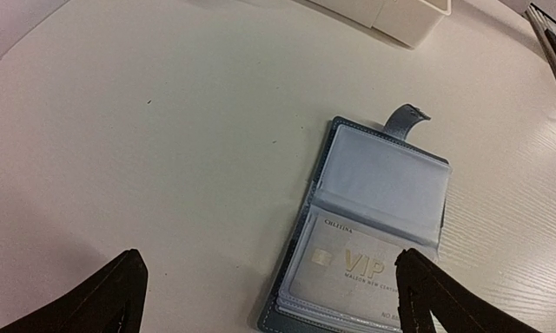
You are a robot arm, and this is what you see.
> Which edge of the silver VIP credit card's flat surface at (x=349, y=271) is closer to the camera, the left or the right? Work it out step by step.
Normal (right, down, forward): [0.17, -0.40, -0.90]
Result: left
